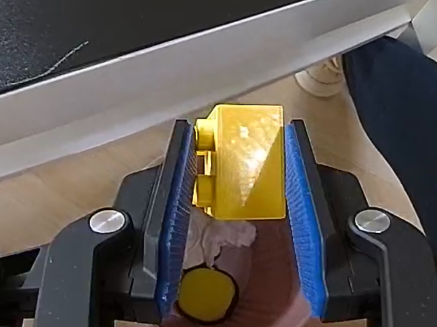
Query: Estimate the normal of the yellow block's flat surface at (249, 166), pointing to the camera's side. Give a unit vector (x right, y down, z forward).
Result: x=0.09, y=-0.01, z=-1.00
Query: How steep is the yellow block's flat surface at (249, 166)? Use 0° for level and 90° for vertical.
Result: 18°.
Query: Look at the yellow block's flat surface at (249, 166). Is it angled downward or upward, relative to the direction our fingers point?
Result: Up.
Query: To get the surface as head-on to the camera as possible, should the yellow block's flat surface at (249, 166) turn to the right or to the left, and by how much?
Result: Turn it 9° left.
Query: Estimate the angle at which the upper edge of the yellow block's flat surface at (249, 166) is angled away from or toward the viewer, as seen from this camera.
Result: 0°.
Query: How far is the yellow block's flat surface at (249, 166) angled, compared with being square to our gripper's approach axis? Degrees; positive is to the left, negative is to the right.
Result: -9
